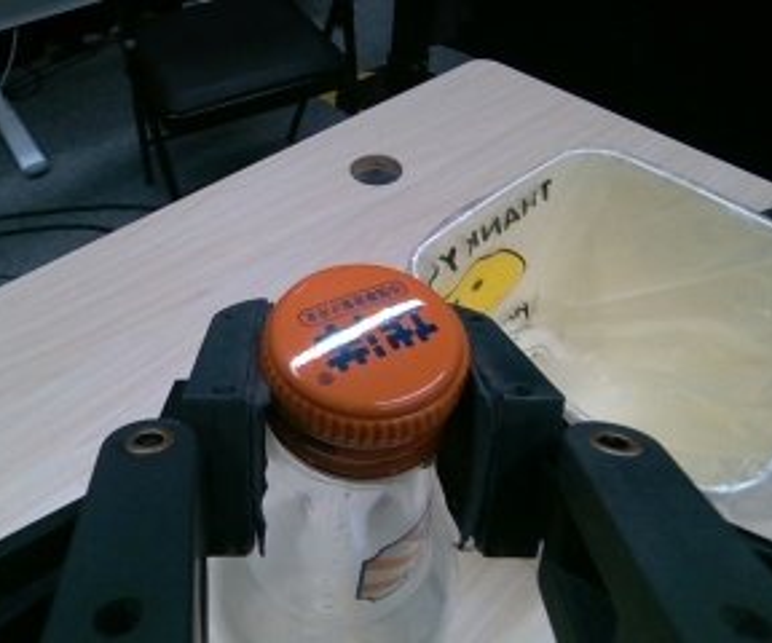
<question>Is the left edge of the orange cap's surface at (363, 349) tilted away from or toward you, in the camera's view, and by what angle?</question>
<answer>4° toward me.</answer>
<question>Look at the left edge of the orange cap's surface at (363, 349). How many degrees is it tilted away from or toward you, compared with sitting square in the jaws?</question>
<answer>2° away from me.</answer>
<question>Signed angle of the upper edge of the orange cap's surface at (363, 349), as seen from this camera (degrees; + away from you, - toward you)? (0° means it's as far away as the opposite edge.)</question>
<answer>41</answer>
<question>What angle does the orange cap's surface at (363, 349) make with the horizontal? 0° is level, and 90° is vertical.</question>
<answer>4°.</answer>
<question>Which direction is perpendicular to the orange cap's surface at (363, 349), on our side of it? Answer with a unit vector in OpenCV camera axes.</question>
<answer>x=0.07, y=-0.69, z=-0.72</answer>
